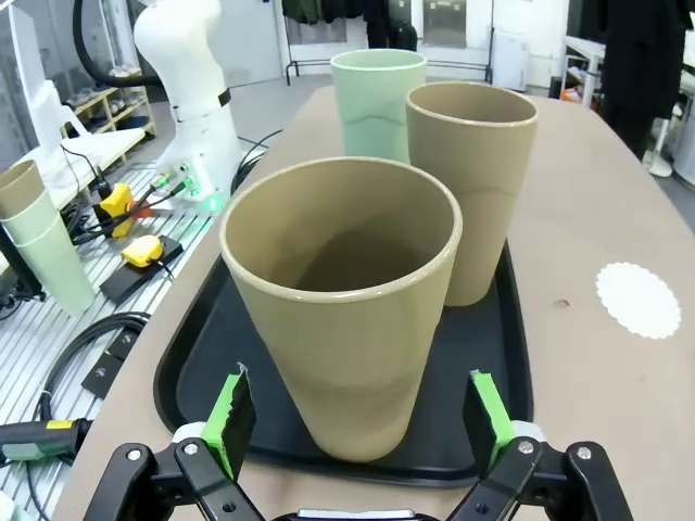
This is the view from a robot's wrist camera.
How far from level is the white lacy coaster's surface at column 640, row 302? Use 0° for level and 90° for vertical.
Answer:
0°
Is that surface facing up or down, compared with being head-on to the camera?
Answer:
Up
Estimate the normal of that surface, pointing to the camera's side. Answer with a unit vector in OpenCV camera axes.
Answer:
[-0.06, -0.75, -0.66]
